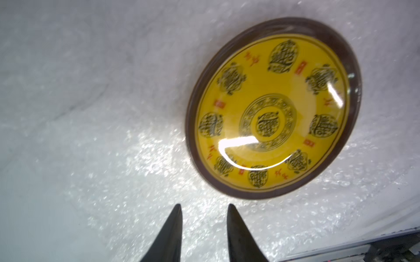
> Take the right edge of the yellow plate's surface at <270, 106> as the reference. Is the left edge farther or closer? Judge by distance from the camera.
Closer
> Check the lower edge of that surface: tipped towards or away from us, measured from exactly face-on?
Away
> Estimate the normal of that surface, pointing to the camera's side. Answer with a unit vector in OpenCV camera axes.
[0.09, 0.40, -0.91]
